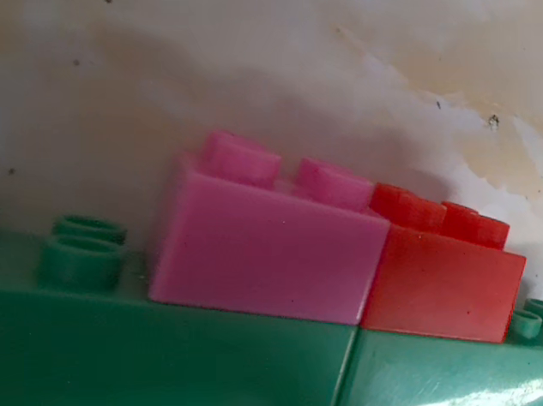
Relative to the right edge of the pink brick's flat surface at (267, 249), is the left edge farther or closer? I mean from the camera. closer
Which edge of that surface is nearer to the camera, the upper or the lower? the upper edge
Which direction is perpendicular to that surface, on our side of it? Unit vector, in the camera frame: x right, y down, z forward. (0.15, 0.16, -0.98)
